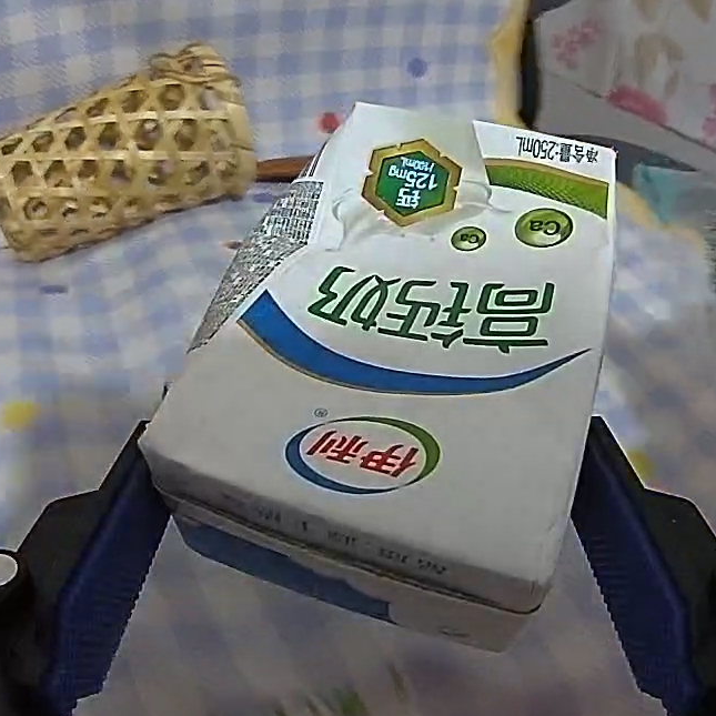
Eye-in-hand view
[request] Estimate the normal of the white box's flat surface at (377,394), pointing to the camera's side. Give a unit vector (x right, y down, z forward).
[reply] (-0.02, -0.70, -0.72)
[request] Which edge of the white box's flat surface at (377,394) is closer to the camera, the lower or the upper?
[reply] the lower edge
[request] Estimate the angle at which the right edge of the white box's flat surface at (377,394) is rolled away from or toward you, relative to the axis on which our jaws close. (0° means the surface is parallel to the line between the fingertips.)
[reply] 2 degrees toward me
